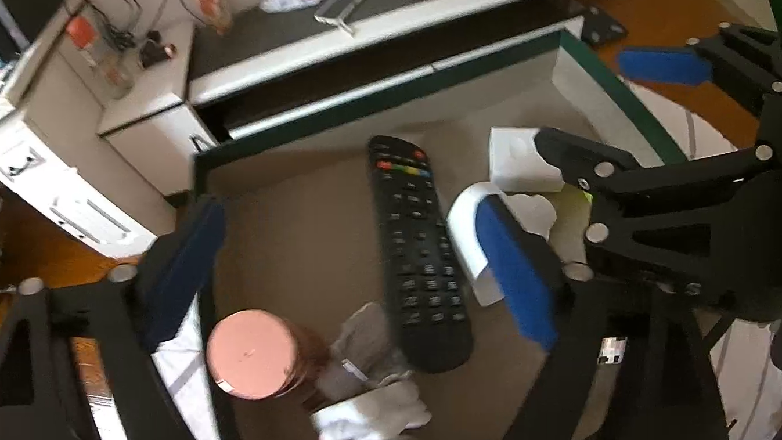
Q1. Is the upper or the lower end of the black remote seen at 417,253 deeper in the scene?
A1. upper

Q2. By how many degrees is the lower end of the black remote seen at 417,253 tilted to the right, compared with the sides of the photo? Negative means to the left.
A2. 11

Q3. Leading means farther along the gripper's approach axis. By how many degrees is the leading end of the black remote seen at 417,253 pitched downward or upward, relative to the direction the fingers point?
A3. up by 29°

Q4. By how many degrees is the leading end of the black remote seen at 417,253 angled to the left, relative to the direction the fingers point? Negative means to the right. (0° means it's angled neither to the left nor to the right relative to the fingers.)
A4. 5

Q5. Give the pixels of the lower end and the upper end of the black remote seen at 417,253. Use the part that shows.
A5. 439,372 and 391,132

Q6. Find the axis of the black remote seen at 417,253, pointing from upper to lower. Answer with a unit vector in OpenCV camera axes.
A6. [0.16, 0.89, -0.43]

